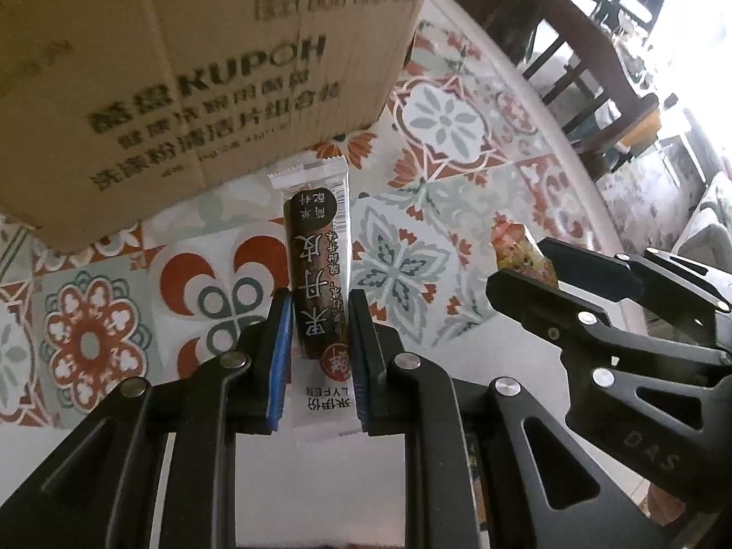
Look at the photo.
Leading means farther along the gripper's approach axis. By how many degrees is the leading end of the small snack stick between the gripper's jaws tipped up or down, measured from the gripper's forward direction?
56° up
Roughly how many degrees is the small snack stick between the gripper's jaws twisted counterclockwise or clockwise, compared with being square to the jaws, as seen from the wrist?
2° counterclockwise
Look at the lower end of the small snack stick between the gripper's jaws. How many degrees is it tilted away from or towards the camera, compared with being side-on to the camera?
5° towards the camera
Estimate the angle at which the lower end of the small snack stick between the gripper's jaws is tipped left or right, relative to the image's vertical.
2° right
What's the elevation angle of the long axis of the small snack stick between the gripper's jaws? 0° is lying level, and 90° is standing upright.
6°
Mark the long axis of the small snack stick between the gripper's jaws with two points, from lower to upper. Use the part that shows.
(324, 435) and (315, 158)
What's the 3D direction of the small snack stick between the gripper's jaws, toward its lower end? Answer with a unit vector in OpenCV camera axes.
x=0.06, y=0.99, z=-0.14
